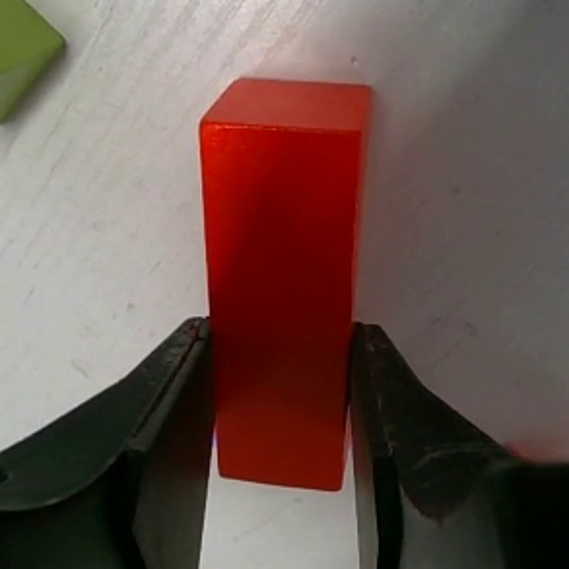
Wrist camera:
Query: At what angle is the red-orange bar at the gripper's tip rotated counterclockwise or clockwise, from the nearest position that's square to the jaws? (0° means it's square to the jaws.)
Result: 2° clockwise.
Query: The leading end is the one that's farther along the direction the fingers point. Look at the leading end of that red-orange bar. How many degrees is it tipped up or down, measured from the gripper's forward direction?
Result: 71° up.
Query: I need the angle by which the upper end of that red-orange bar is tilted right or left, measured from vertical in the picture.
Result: 1° right.
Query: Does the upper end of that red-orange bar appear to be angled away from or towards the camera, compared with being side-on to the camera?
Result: Towards.
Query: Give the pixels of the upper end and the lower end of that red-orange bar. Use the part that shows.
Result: (286, 80) and (280, 489)
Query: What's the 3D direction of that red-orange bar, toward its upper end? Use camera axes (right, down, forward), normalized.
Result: x=0.01, y=-0.83, z=-0.55
